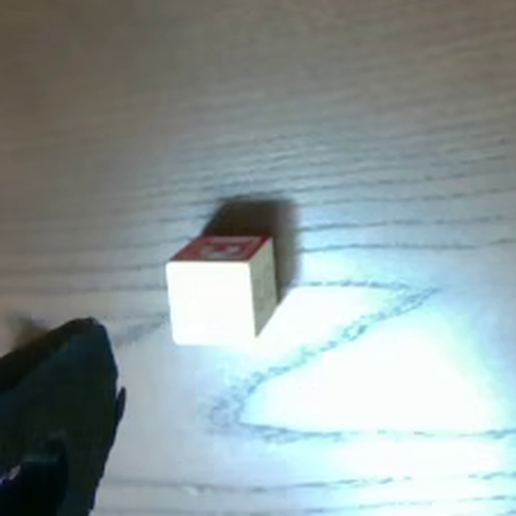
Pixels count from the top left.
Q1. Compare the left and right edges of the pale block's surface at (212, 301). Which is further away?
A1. left

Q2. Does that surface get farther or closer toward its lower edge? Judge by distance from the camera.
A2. farther

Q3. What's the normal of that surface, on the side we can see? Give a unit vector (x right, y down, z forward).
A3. x=-0.30, y=0.36, z=-0.88

